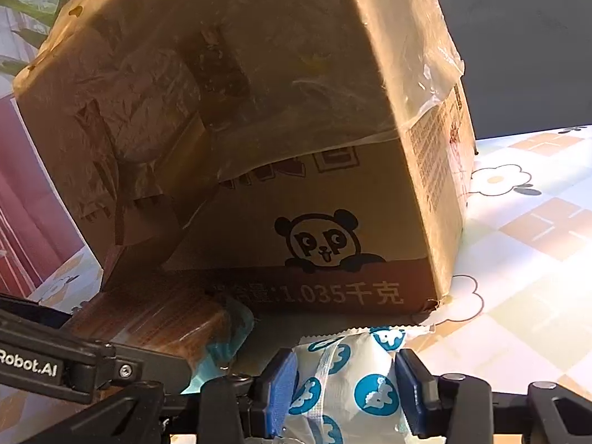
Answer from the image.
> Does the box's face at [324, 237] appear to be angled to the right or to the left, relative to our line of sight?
Left
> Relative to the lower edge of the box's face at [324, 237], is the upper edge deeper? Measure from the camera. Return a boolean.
False
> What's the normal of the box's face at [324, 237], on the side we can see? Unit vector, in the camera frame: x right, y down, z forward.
x=-0.44, y=0.51, z=-0.74
